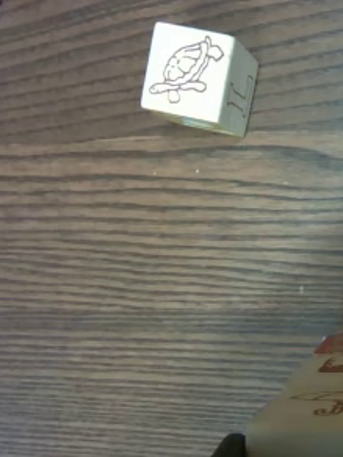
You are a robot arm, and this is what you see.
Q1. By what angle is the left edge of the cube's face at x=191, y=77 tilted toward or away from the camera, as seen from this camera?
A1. Away from the camera by 23 deg

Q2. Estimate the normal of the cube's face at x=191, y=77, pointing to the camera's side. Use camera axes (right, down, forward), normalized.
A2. [-0.43, 0.00, -0.90]

